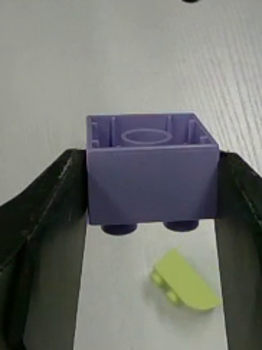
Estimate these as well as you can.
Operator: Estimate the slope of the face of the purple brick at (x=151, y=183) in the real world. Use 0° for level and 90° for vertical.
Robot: 37 degrees.
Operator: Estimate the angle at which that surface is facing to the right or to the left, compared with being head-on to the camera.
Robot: 6 degrees right.
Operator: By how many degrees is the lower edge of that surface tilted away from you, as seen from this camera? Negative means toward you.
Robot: 21
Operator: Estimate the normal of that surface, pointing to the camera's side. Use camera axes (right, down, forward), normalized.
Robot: x=0.06, y=0.34, z=-0.94
